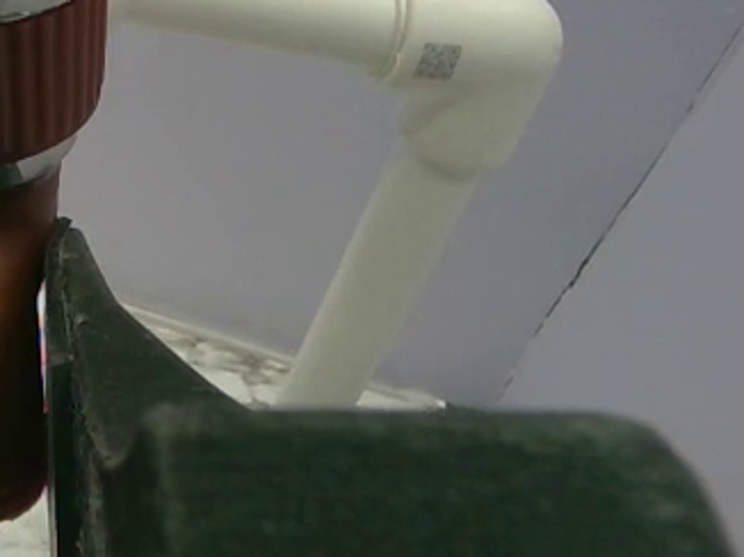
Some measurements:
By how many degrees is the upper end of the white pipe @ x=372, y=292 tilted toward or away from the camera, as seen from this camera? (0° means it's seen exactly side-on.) toward by 34°
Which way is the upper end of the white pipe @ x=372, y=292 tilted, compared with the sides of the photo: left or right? right
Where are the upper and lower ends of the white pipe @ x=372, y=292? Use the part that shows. x=435, y=162 and x=308, y=421
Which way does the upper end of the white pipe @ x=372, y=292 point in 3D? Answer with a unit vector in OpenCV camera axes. [0.36, -0.76, -0.54]
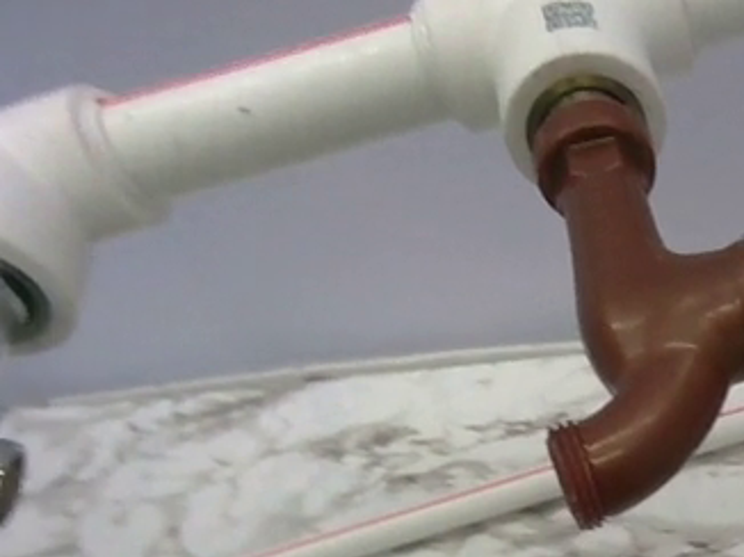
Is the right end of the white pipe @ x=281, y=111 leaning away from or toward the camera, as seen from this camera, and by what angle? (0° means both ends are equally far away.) toward by 13°
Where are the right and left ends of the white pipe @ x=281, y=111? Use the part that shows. x=432, y=67 and x=116, y=159
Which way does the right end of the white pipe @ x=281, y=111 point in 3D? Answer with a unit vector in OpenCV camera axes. [0.92, -0.33, -0.21]
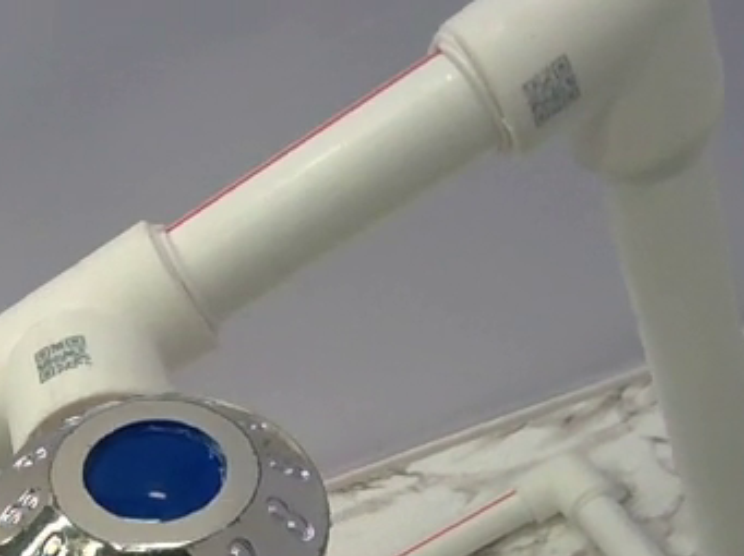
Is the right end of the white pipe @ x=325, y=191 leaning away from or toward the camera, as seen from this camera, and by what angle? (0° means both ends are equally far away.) away by 7°
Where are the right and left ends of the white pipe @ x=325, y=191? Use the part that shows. x=478, y=89 and x=188, y=283
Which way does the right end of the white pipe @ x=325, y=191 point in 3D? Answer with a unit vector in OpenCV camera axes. [0.85, -0.52, 0.11]
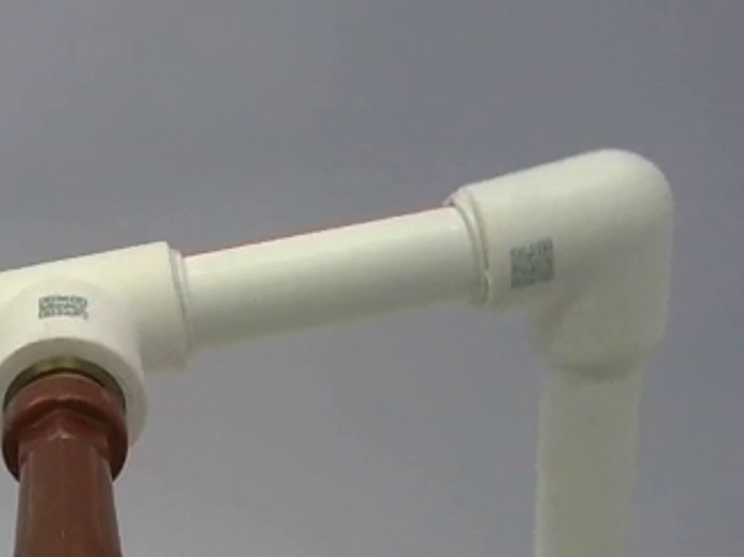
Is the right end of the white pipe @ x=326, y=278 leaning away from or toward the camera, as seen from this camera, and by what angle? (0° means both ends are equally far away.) away by 11°
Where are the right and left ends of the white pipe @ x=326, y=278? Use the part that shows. x=477, y=245 and x=187, y=308
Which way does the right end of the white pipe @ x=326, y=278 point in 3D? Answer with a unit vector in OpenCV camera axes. [0.96, -0.18, 0.23]
